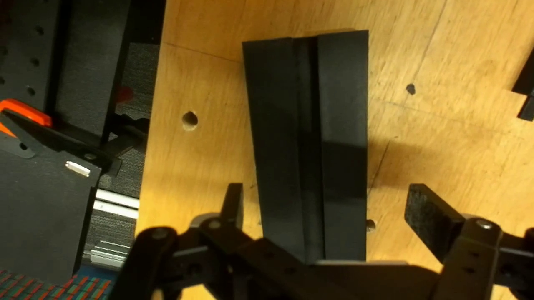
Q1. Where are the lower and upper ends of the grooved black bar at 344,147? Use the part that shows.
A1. 344,260 and 344,32

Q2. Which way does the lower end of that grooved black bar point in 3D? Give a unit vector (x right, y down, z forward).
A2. x=0.08, y=0.95, z=0.30

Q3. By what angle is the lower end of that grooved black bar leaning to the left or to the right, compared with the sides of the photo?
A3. 0°

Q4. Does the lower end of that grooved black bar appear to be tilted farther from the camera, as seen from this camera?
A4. yes

